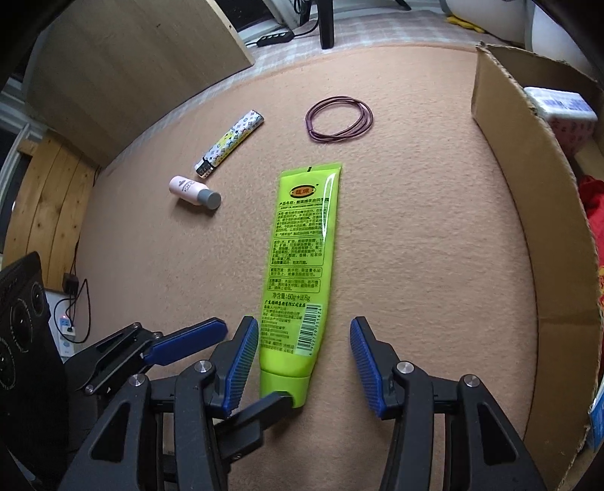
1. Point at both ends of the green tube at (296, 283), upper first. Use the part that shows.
(309, 160) and (283, 406)
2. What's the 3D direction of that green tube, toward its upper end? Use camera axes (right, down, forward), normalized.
x=0.10, y=-0.94, z=0.32
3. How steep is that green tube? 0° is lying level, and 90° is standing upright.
5 degrees.
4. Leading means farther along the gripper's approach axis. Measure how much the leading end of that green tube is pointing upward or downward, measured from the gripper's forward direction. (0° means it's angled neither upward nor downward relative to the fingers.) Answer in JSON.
{"direction": "up", "degrees": 60}
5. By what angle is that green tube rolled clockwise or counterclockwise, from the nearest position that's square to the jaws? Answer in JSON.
{"direction": "CW", "degrees": 6}
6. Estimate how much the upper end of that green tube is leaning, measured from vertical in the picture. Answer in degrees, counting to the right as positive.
6
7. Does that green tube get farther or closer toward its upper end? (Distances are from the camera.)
Farther.
